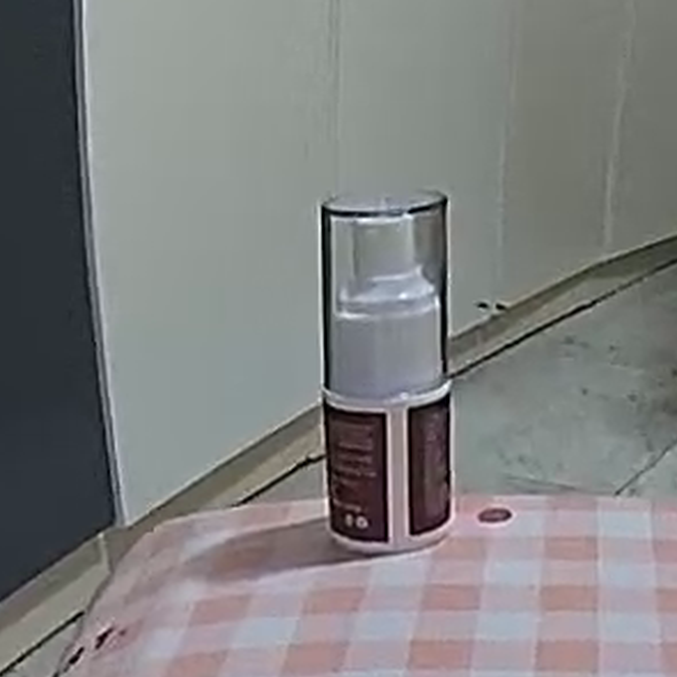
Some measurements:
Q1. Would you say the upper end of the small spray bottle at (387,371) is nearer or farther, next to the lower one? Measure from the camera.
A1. Nearer

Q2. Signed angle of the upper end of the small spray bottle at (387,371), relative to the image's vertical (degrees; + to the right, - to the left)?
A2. 2

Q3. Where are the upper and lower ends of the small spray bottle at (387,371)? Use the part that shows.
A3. (394,195) and (384,550)

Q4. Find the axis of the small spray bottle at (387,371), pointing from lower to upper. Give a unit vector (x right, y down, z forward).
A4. x=-0.01, y=-0.99, z=-0.11

